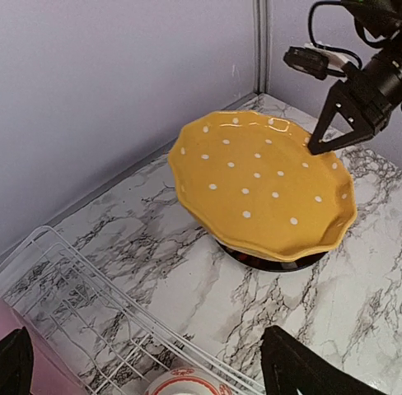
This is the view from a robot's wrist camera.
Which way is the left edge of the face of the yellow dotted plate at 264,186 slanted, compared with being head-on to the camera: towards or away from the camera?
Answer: Towards the camera
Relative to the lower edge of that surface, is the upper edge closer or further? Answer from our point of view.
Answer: Further
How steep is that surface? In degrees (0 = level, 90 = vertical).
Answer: 10 degrees
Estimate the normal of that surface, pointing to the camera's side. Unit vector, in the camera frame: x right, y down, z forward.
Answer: x=0.13, y=-0.62, z=-0.77
